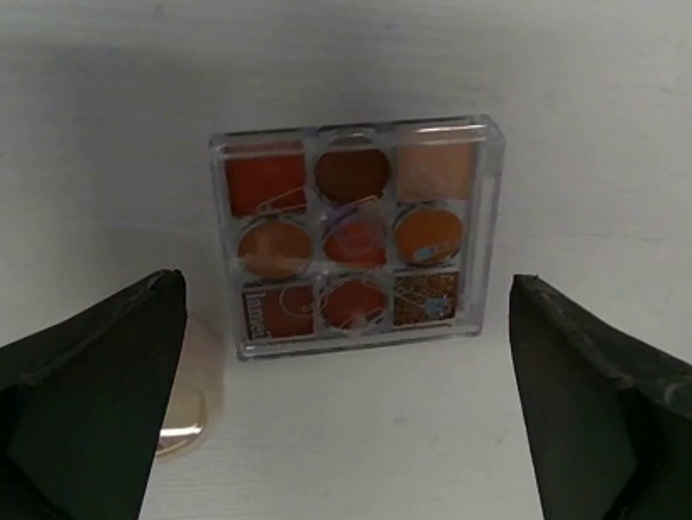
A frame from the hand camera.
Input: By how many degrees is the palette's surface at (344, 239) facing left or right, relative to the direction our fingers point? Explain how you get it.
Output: Normal (right, down, forward): (0.16, 0.59, -0.79)
Fingers: (0.03, -0.82, 0.58)
Result: Right by 12 deg.
